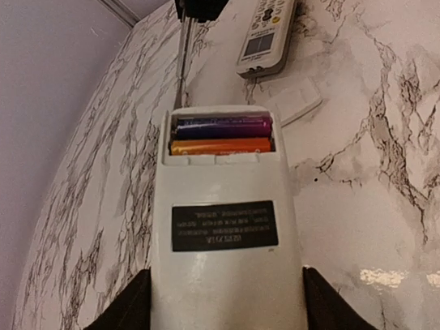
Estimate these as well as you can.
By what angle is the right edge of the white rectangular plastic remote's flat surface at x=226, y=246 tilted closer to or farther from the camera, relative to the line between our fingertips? Farther from the camera by 1 degree
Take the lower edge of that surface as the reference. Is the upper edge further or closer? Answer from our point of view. Further
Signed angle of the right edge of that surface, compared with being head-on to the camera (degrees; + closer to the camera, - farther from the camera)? 0
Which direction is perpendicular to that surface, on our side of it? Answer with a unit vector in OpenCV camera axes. [-0.02, -0.49, -0.87]
